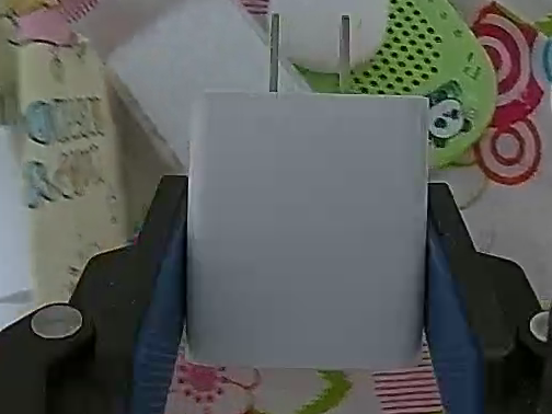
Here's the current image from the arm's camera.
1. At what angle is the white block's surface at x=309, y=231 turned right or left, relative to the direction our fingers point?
2° left
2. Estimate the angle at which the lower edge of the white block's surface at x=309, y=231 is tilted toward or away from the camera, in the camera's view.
3° away
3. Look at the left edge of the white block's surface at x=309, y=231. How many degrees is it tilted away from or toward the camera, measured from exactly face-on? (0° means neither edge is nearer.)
0°
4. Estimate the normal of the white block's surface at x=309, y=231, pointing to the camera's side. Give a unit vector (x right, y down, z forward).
[-0.04, 0.02, -1.00]
